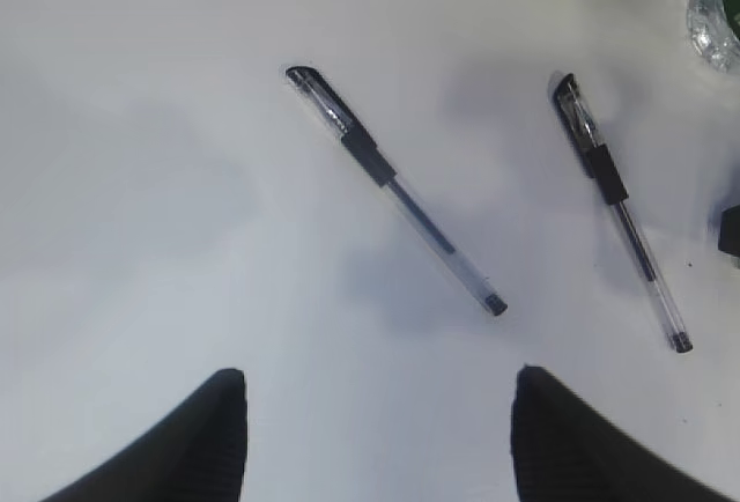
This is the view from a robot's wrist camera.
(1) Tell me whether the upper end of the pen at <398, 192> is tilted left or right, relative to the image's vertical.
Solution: Left.
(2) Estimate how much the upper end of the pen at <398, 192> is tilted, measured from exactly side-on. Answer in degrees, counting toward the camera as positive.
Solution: 4
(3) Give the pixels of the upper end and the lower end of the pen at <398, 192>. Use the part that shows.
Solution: <294, 63> and <498, 315>
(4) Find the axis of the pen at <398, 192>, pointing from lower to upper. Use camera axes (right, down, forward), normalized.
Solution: x=-0.64, y=-0.76, z=-0.12
